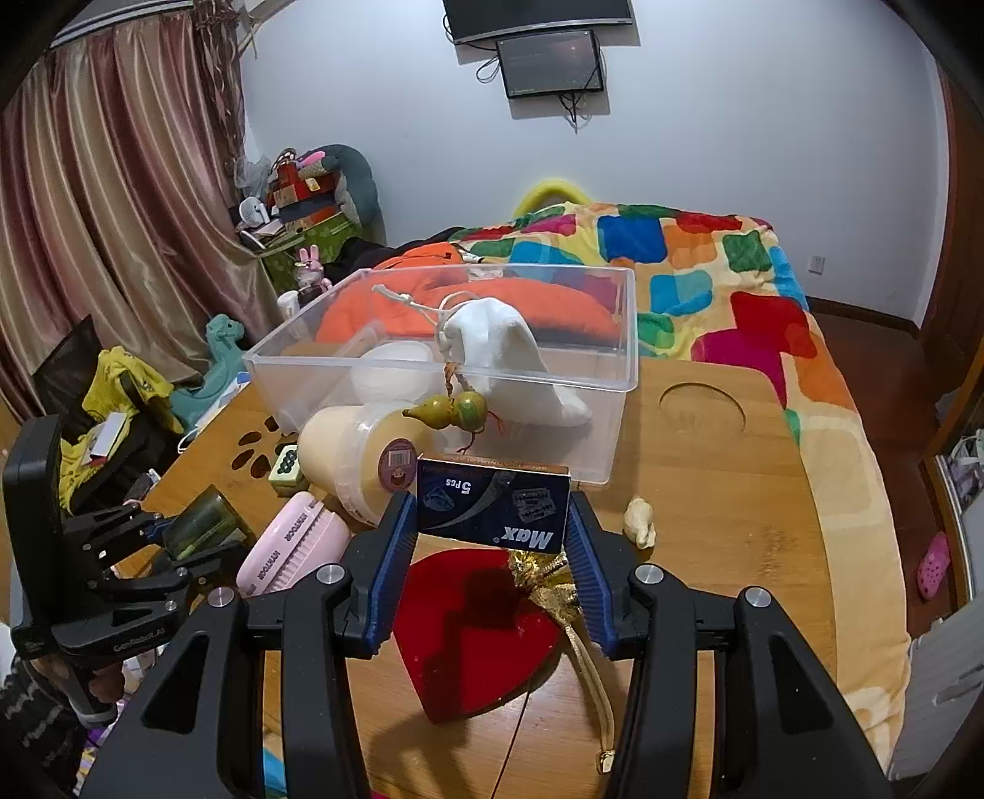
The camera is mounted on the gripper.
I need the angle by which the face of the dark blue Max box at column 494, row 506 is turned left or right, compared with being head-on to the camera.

9 deg left

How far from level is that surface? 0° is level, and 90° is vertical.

53 deg

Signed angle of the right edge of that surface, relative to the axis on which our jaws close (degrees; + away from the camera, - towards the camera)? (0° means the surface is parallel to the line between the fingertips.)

-10

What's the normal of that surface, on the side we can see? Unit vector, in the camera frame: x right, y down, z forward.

(-0.15, 0.02, -0.99)

